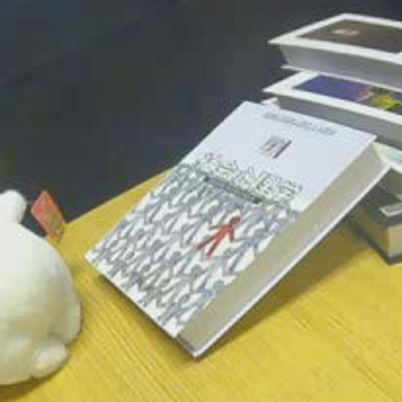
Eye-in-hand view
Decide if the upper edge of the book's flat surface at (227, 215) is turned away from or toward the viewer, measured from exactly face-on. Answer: Away
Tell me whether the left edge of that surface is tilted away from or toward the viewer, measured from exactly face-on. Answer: Away
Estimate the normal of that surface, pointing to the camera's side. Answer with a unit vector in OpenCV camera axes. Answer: x=-0.53, y=-0.64, z=-0.56
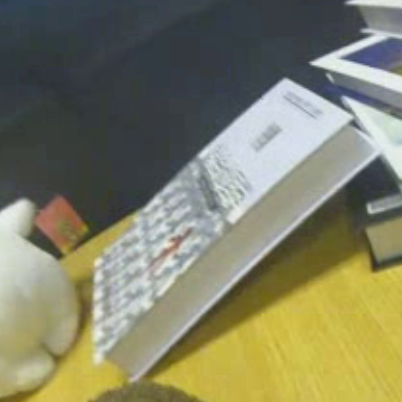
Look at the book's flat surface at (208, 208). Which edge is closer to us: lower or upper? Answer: Lower
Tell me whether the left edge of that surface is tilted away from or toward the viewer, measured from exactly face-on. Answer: Away
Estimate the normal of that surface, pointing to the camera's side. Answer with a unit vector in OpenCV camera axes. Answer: x=-0.74, y=-0.57, z=-0.35
